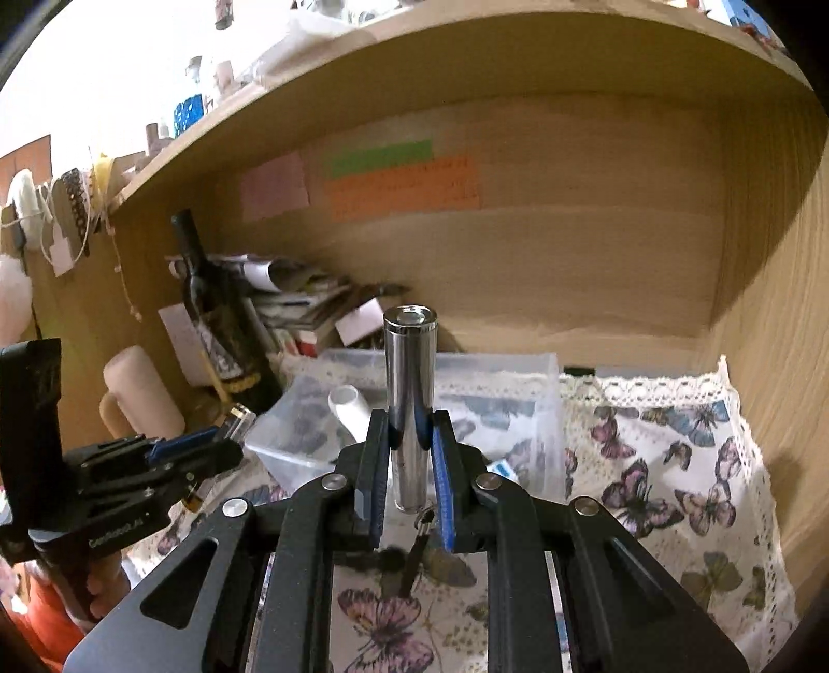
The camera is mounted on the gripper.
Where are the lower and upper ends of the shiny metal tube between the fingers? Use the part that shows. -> (410, 513) and (412, 305)
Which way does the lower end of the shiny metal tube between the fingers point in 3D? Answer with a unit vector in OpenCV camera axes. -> [-0.01, 0.94, 0.34]
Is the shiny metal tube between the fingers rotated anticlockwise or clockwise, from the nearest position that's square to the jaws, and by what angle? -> 0 deg
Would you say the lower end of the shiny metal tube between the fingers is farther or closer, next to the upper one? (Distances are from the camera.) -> Farther
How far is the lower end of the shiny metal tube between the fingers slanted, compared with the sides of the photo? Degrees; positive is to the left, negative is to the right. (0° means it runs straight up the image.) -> 0
